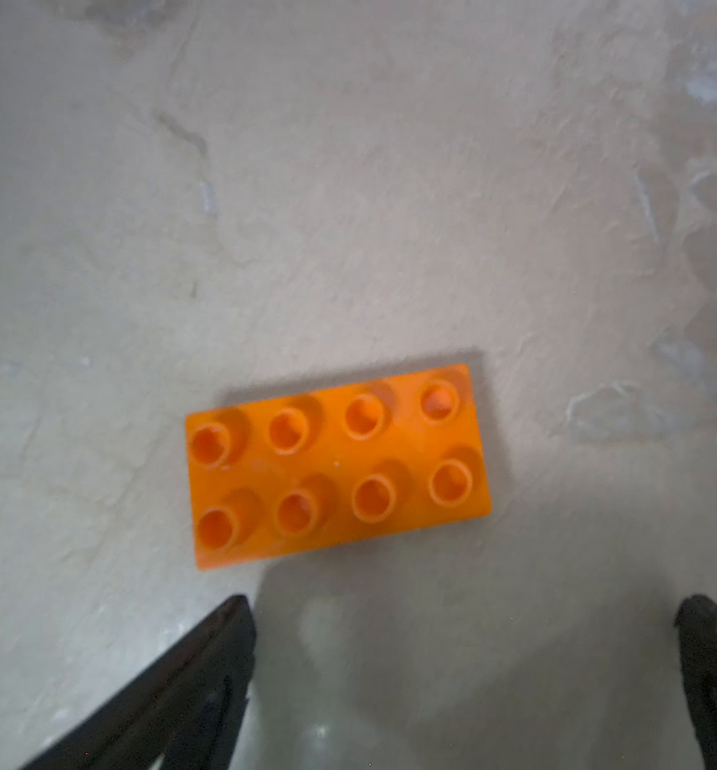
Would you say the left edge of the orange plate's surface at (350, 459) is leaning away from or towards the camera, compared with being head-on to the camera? away
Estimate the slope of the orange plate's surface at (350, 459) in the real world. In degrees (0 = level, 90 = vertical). 2 degrees
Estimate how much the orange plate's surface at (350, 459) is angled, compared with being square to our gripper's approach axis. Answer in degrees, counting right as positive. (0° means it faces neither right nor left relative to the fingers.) 3
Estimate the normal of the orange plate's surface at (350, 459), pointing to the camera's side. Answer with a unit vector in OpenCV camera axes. x=-0.20, y=-0.12, z=-0.97
